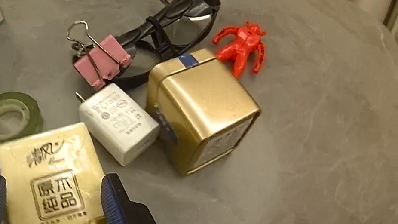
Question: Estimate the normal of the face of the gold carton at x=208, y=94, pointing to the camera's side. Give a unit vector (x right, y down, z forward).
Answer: x=0.25, y=-0.54, z=-0.80

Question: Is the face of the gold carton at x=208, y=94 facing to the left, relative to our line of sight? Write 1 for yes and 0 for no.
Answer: 0

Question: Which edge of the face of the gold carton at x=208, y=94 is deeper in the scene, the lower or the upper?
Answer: Upper.

